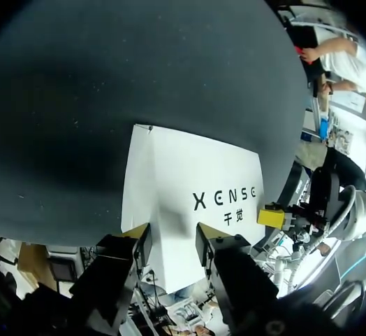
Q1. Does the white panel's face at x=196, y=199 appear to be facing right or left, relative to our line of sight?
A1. Right

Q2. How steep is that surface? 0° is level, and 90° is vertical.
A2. 31 deg

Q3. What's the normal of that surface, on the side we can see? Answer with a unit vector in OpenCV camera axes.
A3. [0.60, -0.19, -0.78]

